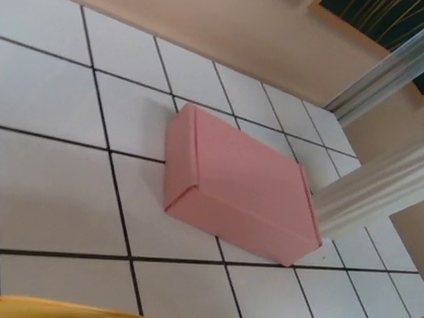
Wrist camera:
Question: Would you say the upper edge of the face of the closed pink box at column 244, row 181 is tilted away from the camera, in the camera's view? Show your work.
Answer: Normal (right, down, forward): x=0.64, y=-0.55, z=-0.54
Result: yes

